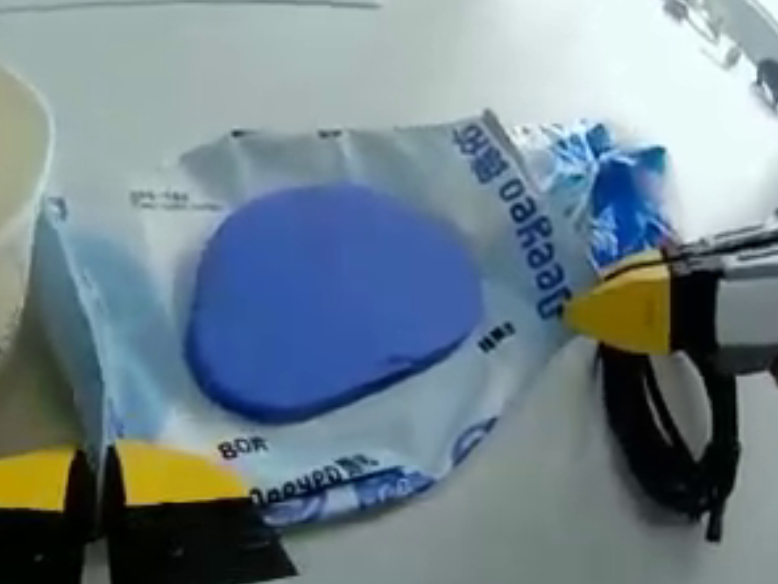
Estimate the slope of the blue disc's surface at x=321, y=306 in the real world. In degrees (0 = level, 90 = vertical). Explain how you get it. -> Normal (right, down, forward): [0.47, -0.48, -0.74]
Up: [0.45, -0.51, -0.73]
Result: 2 degrees
